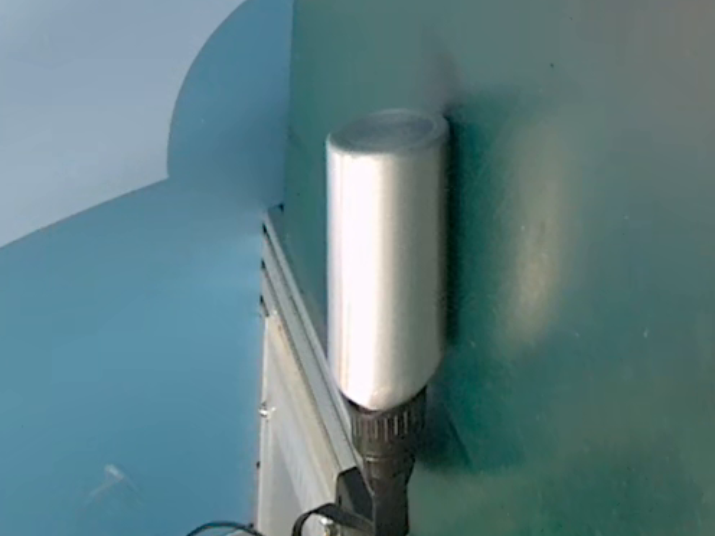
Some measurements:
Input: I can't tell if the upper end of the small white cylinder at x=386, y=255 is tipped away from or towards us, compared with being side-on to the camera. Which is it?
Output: Towards
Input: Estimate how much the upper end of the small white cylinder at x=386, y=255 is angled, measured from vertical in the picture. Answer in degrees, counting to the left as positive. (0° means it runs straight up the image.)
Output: -1
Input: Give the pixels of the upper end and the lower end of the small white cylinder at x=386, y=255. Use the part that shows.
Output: x=388, y=111 and x=384, y=410
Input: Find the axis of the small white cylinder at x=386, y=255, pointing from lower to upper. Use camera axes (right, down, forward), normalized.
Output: x=-0.06, y=-0.85, z=-0.53
